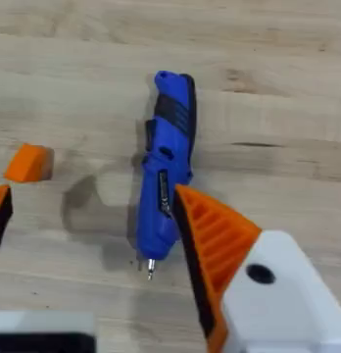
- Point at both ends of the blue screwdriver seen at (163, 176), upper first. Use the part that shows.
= (181, 72) and (145, 278)
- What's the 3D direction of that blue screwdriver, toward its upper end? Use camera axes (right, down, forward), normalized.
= (0.16, -0.98, 0.07)
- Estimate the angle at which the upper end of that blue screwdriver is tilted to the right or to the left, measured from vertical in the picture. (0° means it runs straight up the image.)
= 10 degrees right.
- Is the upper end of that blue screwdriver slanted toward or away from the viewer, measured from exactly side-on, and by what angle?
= 4 degrees away.
